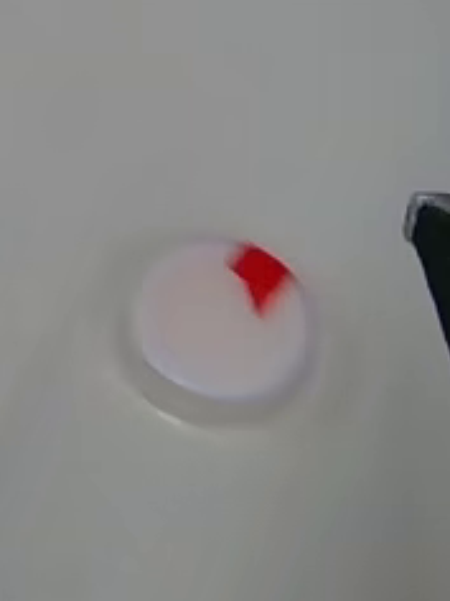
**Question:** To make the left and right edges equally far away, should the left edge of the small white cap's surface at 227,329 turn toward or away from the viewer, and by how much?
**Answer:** turn it away from the viewer by 4°

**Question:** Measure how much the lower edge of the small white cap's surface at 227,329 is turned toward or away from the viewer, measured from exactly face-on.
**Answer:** toward by 27°

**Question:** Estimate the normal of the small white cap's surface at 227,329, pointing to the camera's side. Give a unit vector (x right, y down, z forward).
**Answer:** [0.05, -0.48, -0.87]

